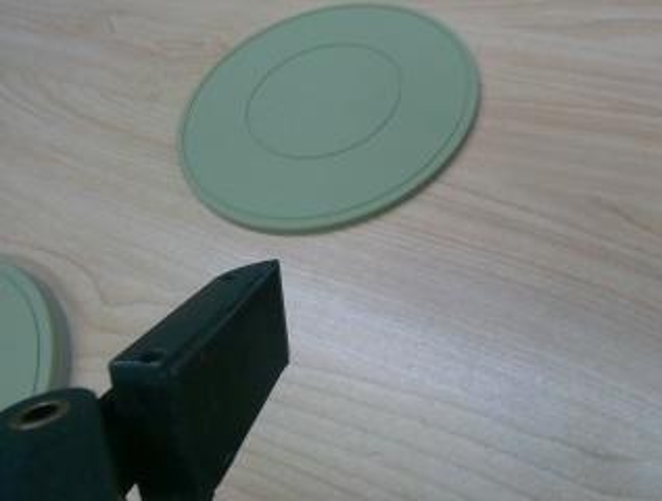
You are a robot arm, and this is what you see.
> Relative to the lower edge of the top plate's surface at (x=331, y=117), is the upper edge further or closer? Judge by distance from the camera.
Further
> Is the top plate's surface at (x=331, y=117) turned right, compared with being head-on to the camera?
No
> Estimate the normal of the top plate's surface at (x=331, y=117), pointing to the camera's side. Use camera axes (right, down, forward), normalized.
x=-0.34, y=-0.47, z=-0.81
